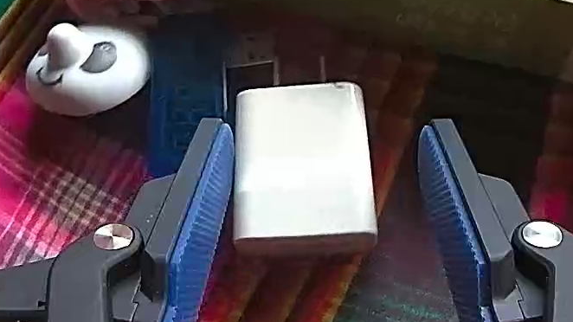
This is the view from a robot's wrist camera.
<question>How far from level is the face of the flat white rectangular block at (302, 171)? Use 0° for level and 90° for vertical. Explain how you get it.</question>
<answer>Normal (right, down, forward): (-0.11, -0.41, -0.91)
Up: (-0.14, -0.39, -0.91)
Result: 2 degrees</answer>
